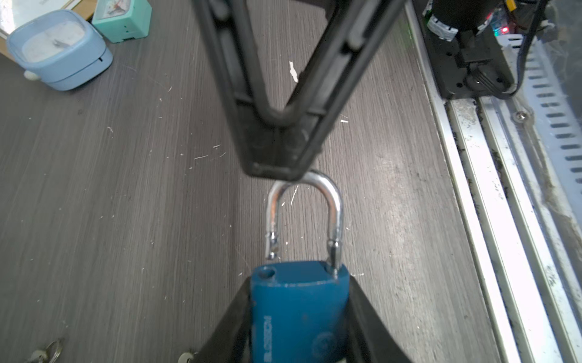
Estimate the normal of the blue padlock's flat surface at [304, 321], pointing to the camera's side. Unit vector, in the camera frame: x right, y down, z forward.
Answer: [0.09, 0.13, -0.99]
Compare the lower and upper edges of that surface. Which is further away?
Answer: the lower edge
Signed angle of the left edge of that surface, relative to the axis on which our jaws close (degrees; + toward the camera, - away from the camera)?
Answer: 6
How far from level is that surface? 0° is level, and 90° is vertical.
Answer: 26°
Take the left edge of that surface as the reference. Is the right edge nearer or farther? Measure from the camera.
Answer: farther
